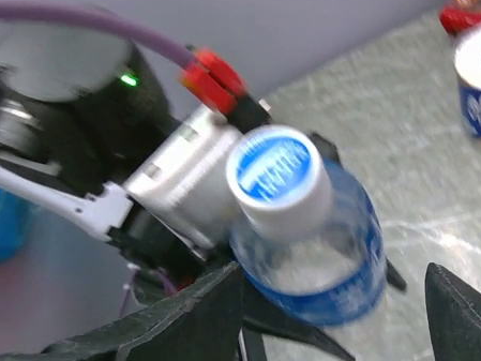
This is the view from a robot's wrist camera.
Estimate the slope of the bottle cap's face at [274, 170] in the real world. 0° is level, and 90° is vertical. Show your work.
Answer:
Normal (right, down, forward): x=-0.27, y=-0.46, z=-0.84
Up: x=-0.50, y=-0.52, z=-0.70
Result: 16 degrees
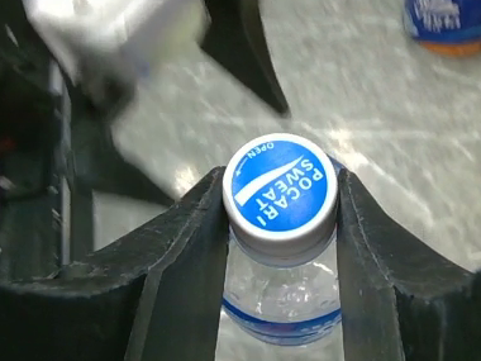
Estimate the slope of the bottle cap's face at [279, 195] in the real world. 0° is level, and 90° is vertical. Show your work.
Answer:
Normal (right, down, forward): x=-0.14, y=-0.39, z=-0.91
Up: x=-0.19, y=-0.35, z=-0.92
Result: 4 degrees
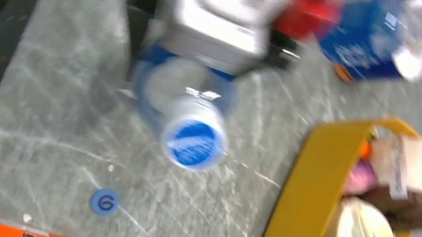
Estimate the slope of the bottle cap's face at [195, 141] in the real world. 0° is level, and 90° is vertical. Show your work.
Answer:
Normal (right, down, forward): x=0.15, y=0.34, z=-0.93
Up: x=0.51, y=0.05, z=-0.86
Result: 27 degrees
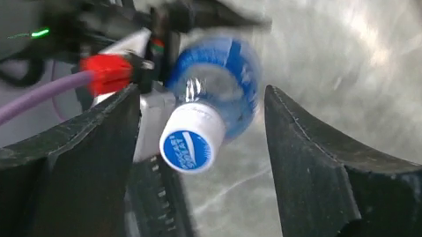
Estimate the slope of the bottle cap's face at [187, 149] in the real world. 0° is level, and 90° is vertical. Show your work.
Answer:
Normal (right, down, forward): x=-0.21, y=0.45, z=-0.87
Up: x=-0.43, y=-0.03, z=-0.90
Result: 31 degrees
